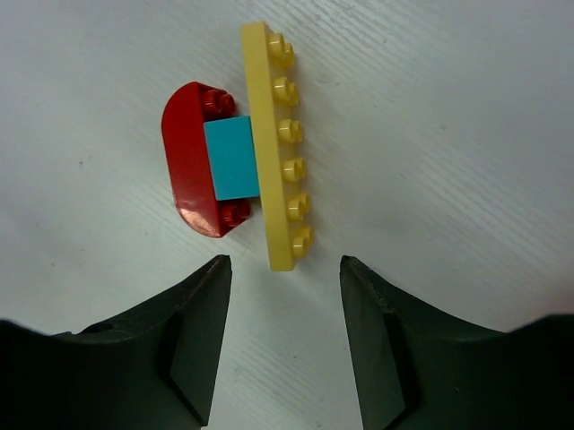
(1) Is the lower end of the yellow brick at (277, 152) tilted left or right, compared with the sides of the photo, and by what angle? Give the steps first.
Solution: Ends: lower (291, 269); upper (262, 21)
Result: 7° right.
